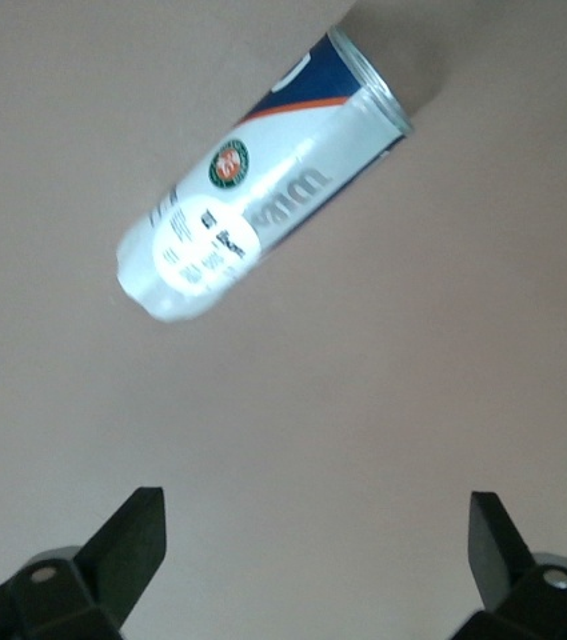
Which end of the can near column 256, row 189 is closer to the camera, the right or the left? right
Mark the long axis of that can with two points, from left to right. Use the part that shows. column 139, row 304 and column 377, row 71
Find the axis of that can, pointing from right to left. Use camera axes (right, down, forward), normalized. [-0.69, 0.57, 0.46]
